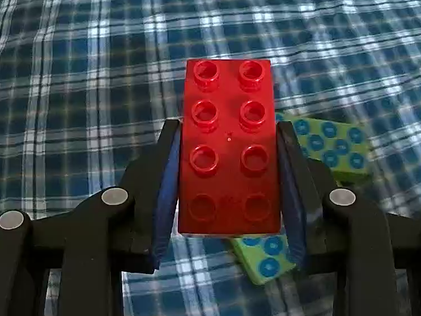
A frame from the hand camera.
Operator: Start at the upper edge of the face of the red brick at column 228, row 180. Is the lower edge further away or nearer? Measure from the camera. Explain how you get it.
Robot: Normal (right, down, forward): x=-0.02, y=-0.20, z=-0.98
Result: Nearer
